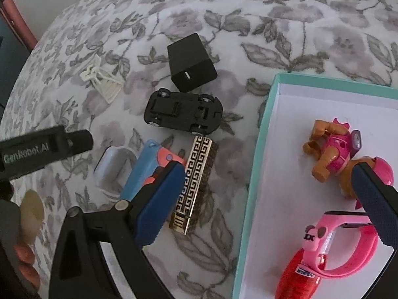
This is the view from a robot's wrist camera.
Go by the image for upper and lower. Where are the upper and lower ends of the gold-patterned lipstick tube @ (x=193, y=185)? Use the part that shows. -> (x=207, y=136) and (x=181, y=233)
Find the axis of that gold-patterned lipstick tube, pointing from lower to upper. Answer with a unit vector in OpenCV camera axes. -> [0.30, -0.94, 0.16]
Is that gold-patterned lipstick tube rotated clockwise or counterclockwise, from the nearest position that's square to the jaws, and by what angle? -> 15° CW
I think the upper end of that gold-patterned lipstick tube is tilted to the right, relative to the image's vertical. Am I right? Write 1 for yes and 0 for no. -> 1
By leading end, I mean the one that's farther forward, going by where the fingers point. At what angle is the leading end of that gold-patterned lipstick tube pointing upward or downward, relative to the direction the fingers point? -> 47° up
